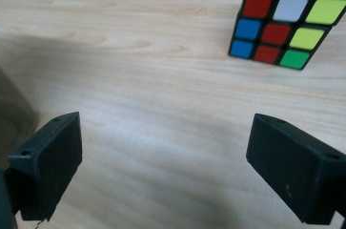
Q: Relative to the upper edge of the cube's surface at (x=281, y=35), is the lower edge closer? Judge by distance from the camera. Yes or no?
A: No.
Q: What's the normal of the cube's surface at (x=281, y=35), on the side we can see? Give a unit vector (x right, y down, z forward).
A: [-0.39, 0.78, -0.49]
